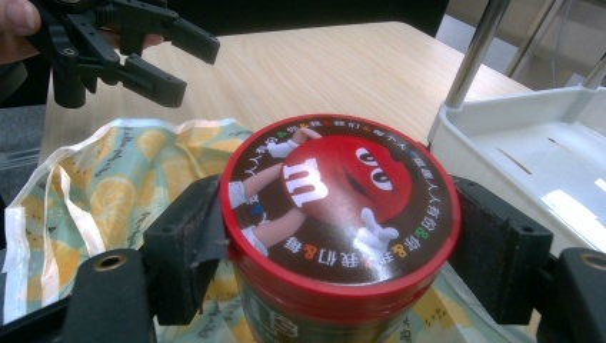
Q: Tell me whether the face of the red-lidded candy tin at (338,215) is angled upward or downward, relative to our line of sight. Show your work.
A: Normal (right, down, forward): x=0.05, y=-0.67, z=-0.74
Result: up
